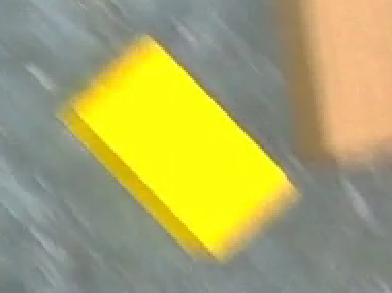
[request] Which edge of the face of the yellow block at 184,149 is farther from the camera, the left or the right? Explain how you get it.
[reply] Normal (right, down, forward): (0.47, -0.03, -0.88)
Result: the right edge
